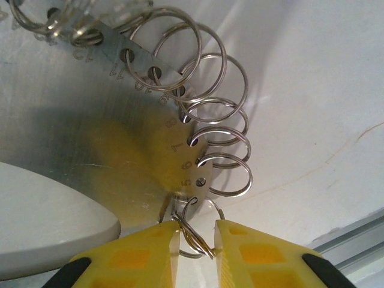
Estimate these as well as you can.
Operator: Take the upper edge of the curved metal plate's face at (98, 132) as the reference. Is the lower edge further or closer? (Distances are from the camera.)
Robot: Further.
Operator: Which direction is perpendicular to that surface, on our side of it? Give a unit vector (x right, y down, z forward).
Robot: (0.28, 0.40, -0.88)
